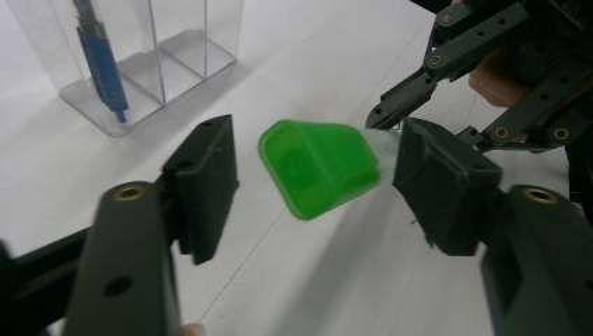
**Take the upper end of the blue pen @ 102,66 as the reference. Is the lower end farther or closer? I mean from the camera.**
farther

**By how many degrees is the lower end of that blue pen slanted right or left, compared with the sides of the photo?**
right by 19 degrees

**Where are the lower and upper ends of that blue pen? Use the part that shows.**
122,123 and 79,0

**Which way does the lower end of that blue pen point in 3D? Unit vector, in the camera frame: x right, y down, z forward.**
(-0.28, 0.46, 0.84)

